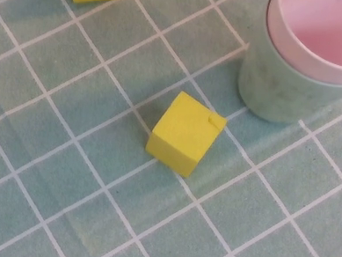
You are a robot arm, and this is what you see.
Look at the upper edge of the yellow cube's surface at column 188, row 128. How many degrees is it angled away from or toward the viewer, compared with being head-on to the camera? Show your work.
Normal (right, down, forward): x=0.17, y=-0.37, z=-0.91
Result: Away from the viewer by 22°
